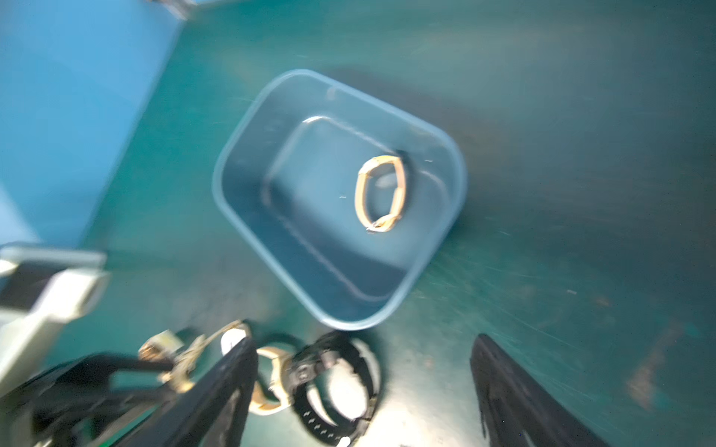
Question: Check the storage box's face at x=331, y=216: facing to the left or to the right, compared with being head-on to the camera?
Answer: left

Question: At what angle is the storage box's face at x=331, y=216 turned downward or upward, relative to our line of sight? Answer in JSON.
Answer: {"direction": "up", "degrees": 15}

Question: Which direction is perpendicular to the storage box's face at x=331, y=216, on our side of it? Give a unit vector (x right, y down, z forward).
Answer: x=-0.38, y=-0.21, z=-0.90

